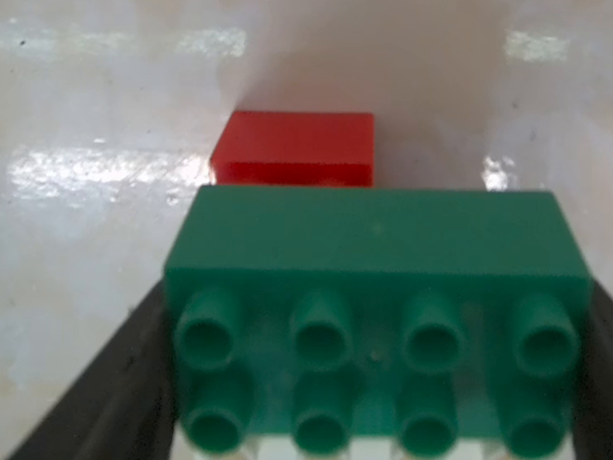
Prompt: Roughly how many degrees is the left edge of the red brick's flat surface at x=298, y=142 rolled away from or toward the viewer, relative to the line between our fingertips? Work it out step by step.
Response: Normal (right, down, forward): [-0.02, -0.82, -0.58]
Line between the fingertips: [0.99, 0.03, -0.12]
Result: toward the viewer by 1 degree

